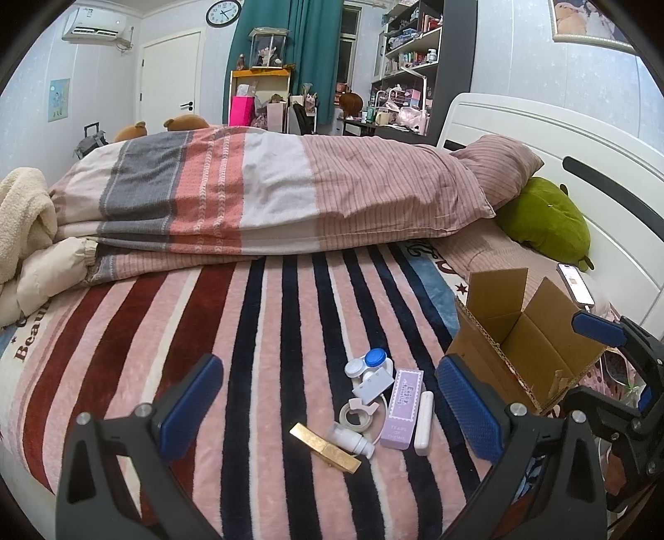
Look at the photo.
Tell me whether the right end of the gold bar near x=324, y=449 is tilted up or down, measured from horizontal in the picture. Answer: down
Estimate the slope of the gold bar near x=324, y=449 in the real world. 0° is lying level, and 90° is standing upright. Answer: 1°
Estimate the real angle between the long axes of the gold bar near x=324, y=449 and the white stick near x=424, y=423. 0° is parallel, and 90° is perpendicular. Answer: 72°
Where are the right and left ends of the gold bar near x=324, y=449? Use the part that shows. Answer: x=356, y=470 and x=293, y=426
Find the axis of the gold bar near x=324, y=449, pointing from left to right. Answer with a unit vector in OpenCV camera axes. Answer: x=0.80, y=0.42, z=-0.42
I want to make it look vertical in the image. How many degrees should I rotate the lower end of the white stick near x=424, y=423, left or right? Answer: turn it 7° right
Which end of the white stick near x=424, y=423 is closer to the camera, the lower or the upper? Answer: lower
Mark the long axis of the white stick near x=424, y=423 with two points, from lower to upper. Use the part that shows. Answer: x=419, y=455 and x=427, y=391
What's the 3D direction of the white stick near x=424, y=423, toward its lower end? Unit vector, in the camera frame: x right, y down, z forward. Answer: x=-0.30, y=0.49, z=-0.82
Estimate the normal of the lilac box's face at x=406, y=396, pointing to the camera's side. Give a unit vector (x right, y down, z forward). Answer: x=-0.07, y=-0.85, z=-0.52
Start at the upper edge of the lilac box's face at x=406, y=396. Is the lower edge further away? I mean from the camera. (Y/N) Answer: N
